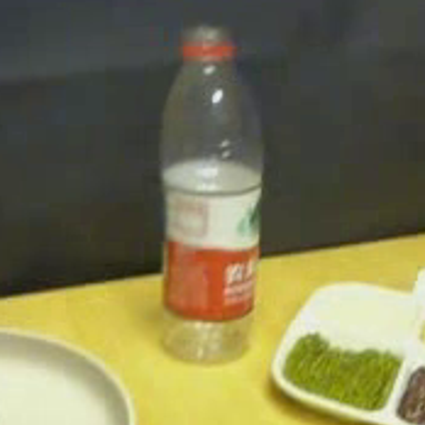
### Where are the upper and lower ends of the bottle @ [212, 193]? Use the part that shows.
[209, 27] and [202, 359]

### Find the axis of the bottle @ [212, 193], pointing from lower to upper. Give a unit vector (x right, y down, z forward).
[0.05, -0.98, -0.22]

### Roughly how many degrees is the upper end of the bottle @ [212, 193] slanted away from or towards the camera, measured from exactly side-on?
towards by 12°

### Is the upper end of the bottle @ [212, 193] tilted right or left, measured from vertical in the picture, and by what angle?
right by 1°

